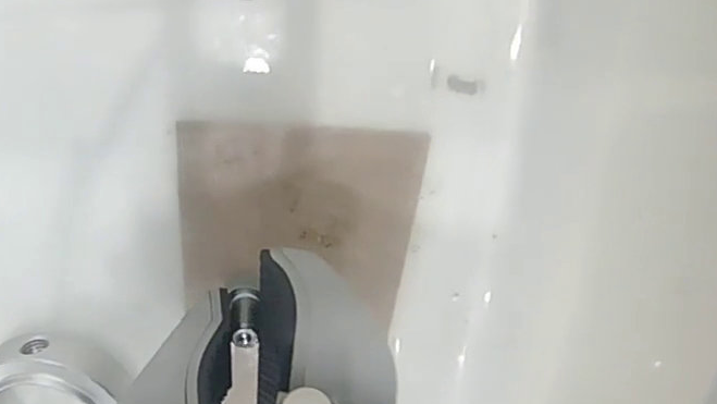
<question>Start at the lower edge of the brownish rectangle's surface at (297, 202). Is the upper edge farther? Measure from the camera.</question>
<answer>No</answer>
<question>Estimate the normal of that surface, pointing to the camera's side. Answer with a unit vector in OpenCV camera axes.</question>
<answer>x=0.18, y=0.37, z=-0.91</answer>
